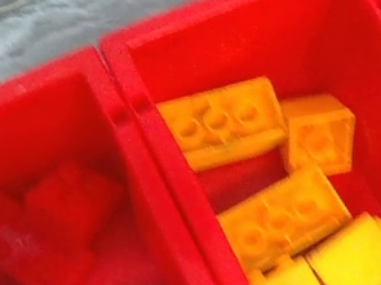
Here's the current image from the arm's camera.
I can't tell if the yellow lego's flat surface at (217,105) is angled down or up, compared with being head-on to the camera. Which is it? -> Up
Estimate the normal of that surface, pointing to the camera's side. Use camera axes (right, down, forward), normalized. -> (0.06, -0.35, -0.93)
